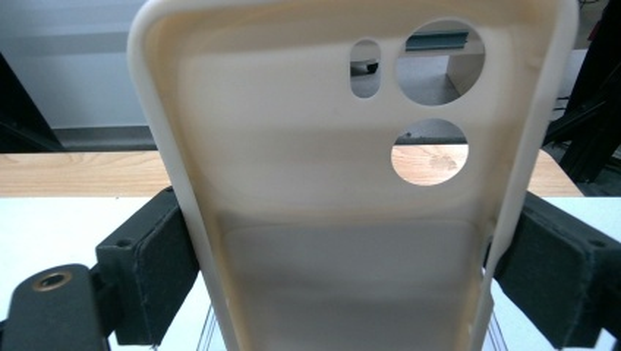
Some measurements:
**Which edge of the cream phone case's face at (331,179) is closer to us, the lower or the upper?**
upper

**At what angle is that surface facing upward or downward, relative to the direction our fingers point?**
7 degrees down

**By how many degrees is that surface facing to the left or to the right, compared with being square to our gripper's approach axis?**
3 degrees left

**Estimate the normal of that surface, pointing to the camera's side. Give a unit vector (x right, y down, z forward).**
[-0.05, 0.42, -0.90]

